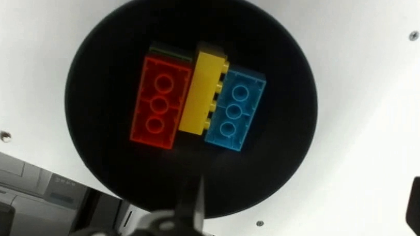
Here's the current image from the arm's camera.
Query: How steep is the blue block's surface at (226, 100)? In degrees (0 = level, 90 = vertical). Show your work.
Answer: Normal (right, down, forward): [-0.16, 0.38, -0.91]
Up: [0.02, 0.44, -0.90]
Result: 11°
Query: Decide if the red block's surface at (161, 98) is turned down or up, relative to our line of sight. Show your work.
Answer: Normal (right, down, forward): [0.00, 0.47, -0.88]
Result: down
